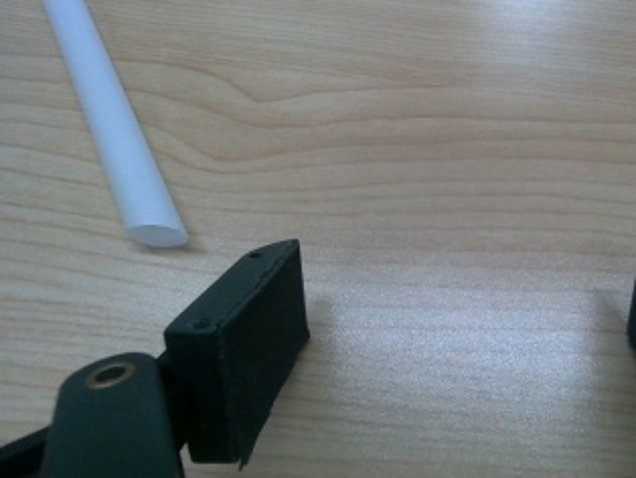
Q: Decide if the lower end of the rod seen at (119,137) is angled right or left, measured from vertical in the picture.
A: Right
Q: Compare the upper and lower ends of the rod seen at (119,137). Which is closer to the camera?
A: The lower end
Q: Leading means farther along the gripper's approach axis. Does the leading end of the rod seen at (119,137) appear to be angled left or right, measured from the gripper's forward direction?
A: Left
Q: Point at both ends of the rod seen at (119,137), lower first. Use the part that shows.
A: (165,250) and (62,0)
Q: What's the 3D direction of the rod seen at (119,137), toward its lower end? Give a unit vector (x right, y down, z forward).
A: (0.43, 0.73, -0.53)
